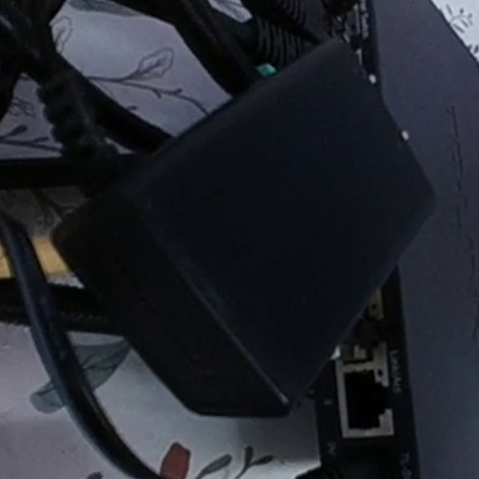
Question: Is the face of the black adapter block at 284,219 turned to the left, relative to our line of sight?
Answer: no

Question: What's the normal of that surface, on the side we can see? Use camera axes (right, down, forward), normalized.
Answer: (0.57, -0.21, -0.80)

